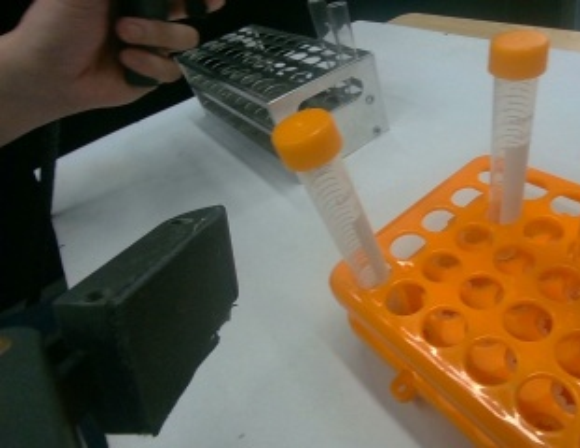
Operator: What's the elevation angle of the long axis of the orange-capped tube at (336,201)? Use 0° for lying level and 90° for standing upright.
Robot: 84°
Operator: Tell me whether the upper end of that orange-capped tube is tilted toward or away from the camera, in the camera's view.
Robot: Toward
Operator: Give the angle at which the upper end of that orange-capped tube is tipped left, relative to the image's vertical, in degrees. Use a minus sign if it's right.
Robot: 25
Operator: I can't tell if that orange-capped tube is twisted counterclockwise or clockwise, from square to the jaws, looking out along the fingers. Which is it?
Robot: Counterclockwise
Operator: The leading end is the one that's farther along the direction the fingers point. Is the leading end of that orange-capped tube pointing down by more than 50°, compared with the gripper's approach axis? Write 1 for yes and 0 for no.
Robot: 1
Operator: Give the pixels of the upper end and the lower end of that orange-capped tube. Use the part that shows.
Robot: (295,113) and (375,285)
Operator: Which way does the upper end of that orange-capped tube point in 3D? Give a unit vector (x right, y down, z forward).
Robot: [-0.39, -0.65, -0.65]
